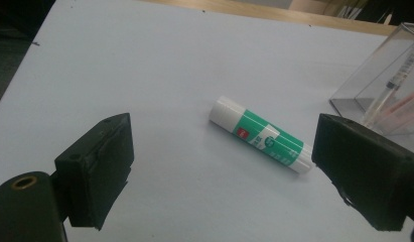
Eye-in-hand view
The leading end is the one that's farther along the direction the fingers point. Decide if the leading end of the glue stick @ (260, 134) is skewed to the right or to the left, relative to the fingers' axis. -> To the left.
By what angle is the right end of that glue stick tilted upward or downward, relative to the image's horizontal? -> 32° downward.
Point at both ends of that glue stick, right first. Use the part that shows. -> (313, 166) and (214, 105)
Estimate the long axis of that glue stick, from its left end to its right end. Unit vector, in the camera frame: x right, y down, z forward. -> x=0.83, y=0.53, z=-0.15
